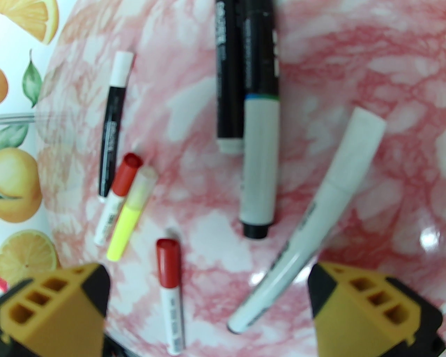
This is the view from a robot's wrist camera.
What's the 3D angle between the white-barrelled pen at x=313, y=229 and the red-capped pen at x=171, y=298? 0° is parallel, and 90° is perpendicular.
21°
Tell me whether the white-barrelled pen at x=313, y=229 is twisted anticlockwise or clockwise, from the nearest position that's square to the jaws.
clockwise
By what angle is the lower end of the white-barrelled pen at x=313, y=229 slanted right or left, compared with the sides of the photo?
33° left
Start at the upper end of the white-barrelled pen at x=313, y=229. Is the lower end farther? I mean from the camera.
yes
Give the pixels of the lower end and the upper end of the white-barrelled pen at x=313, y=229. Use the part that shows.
x=231, y=331 and x=371, y=112
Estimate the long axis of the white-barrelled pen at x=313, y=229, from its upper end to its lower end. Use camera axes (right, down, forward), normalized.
[-0.36, 0.86, 0.36]
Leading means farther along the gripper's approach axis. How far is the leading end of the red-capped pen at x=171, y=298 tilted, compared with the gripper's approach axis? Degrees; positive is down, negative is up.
-72
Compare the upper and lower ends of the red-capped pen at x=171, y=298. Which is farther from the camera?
the lower end
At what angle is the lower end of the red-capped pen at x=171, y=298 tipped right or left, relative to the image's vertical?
4° right
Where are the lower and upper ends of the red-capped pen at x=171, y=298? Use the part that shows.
x=176, y=355 and x=167, y=238
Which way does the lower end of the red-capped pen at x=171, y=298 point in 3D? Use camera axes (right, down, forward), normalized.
[-0.05, 0.98, 0.20]
